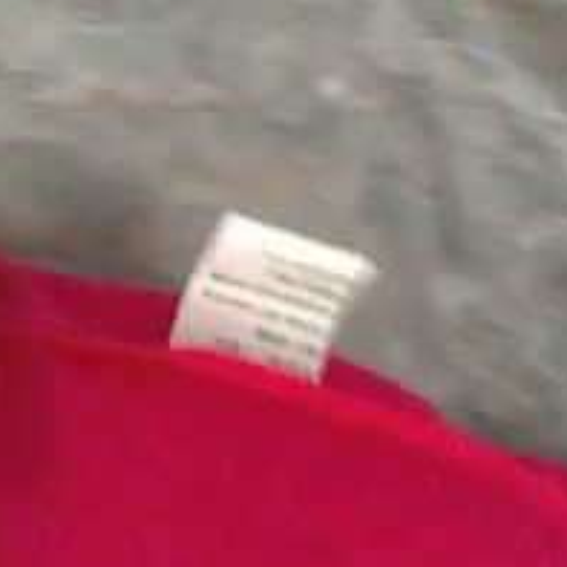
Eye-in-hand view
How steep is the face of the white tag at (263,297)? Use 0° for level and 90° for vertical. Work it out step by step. Normal (right, down, forward): x=0.10, y=0.35, z=-0.93
Up: x=0.44, y=0.17, z=-0.88
Result: 23°
